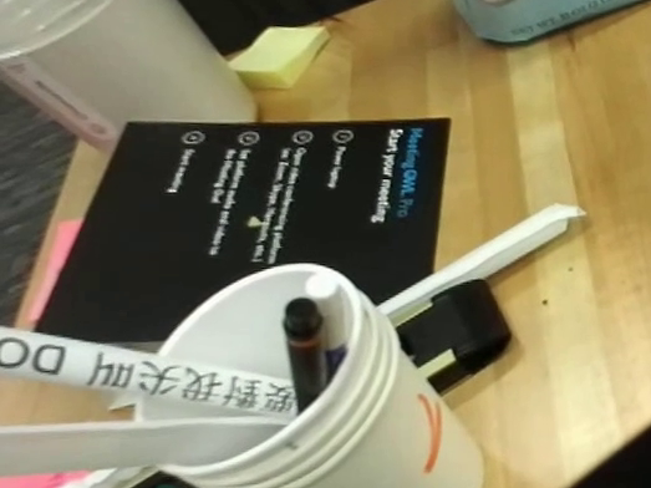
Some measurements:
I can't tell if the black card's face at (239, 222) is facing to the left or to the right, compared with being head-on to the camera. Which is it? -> left
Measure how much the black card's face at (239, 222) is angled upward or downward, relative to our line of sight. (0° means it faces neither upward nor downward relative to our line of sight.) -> up by 44°
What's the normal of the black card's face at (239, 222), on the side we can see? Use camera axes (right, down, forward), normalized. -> [-0.24, -0.65, -0.73]
